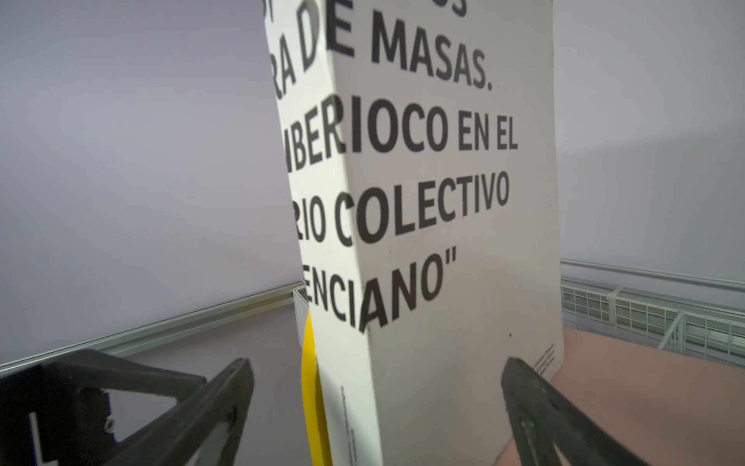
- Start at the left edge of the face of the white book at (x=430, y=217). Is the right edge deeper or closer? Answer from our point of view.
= Deeper
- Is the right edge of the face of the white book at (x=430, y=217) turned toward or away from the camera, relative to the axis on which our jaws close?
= Away from the camera
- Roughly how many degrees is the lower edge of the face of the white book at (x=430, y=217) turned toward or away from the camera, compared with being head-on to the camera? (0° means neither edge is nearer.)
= Away from the camera by 1°
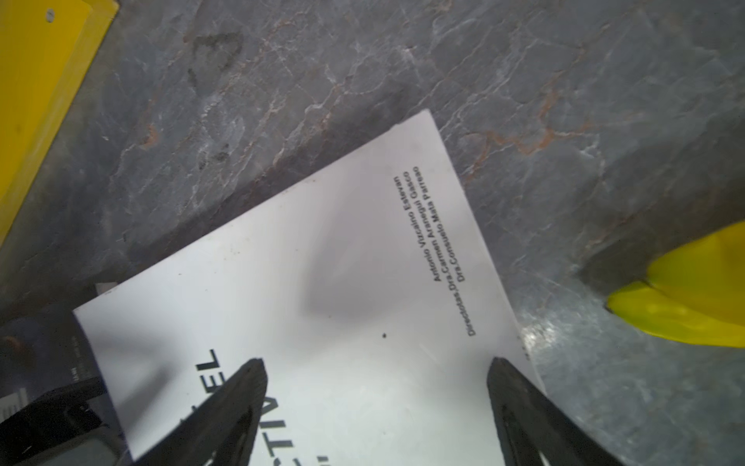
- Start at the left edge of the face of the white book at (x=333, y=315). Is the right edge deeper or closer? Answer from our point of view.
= Closer
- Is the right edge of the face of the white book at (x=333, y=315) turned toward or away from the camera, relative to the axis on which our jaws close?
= Toward the camera
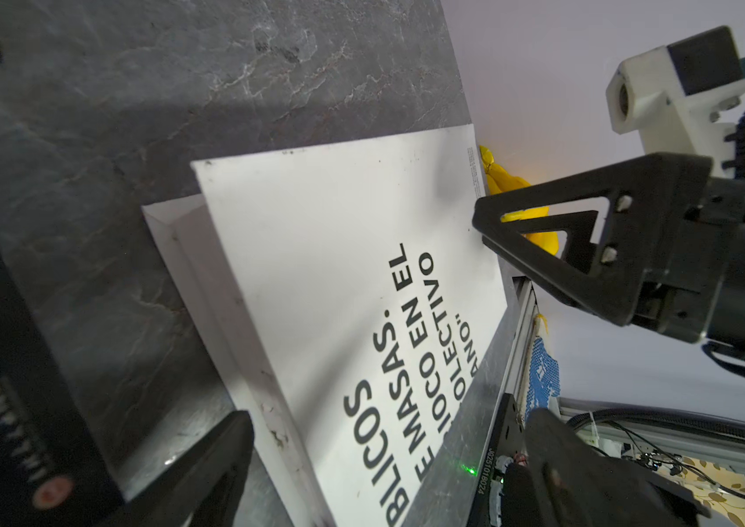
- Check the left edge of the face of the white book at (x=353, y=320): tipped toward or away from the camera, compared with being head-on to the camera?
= Toward the camera
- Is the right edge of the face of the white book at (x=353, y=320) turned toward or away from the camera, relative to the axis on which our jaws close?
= Away from the camera
